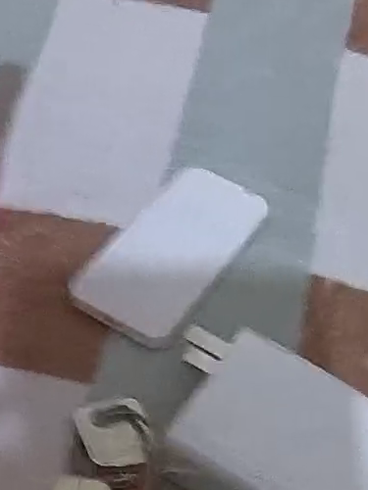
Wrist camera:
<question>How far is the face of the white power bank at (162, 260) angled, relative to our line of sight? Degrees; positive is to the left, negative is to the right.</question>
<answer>-7</answer>
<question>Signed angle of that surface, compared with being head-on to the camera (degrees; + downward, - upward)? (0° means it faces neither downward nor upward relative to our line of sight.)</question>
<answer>-40</answer>
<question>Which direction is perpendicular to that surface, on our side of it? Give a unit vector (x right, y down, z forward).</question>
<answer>[0.11, -0.66, -0.74]</answer>
